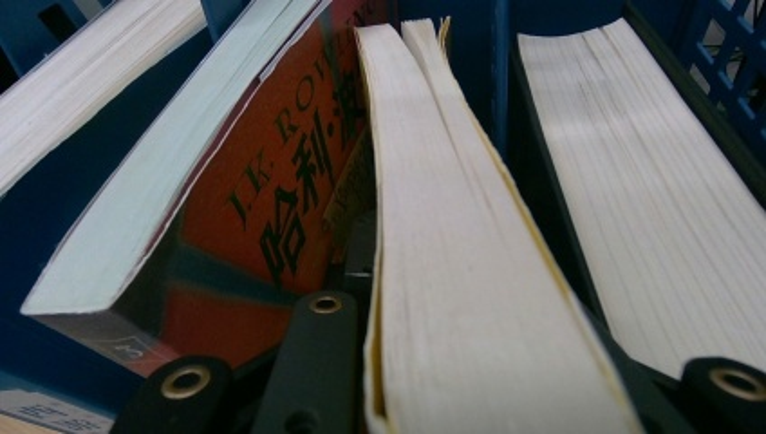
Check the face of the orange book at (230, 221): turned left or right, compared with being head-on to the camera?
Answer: right
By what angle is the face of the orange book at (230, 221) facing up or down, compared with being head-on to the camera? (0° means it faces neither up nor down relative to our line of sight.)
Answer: 3° down
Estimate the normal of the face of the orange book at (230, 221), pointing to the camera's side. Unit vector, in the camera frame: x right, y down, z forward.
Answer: (0.96, 0.03, -0.26)
